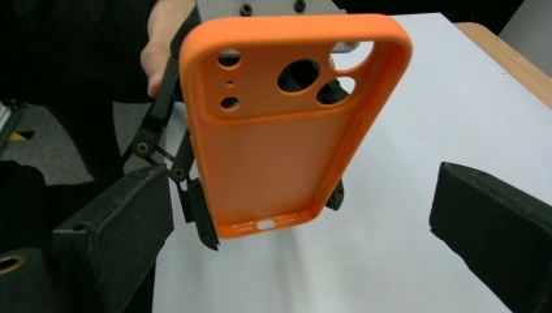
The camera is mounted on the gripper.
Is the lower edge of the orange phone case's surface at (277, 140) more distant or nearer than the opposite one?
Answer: More distant.
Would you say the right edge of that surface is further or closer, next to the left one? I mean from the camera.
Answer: Further.
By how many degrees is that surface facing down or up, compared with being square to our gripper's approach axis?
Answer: 38 deg down.
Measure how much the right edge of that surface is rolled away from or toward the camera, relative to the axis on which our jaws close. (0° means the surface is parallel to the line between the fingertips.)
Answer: 13 deg away.
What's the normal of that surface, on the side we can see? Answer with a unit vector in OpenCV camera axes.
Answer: (0.23, 0.81, -0.54)
